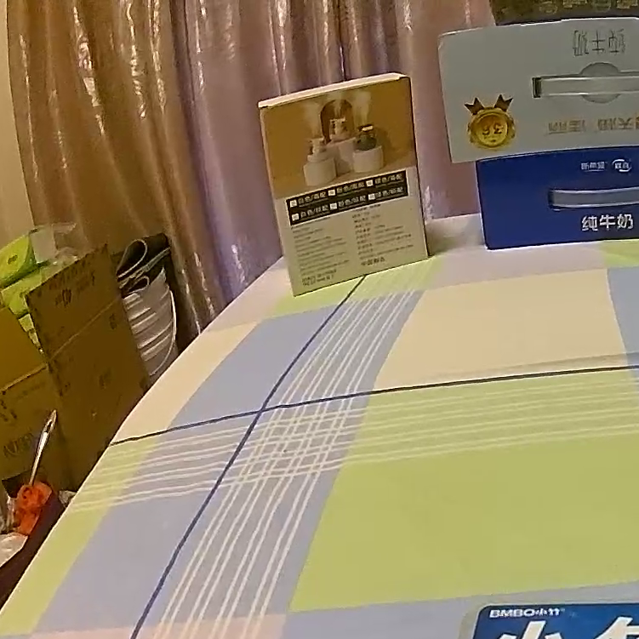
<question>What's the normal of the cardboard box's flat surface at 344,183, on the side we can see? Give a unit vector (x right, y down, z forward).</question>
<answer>[0.09, 0.28, -0.95]</answer>
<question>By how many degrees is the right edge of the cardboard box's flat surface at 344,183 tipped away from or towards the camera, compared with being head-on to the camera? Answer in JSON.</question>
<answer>{"direction": "away", "degrees": 6}</answer>
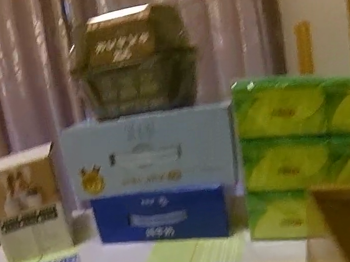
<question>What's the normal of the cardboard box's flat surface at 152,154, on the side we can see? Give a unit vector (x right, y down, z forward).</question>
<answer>[-0.18, 0.19, -0.97]</answer>
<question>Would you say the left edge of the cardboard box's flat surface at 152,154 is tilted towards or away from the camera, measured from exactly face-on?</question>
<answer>away</answer>
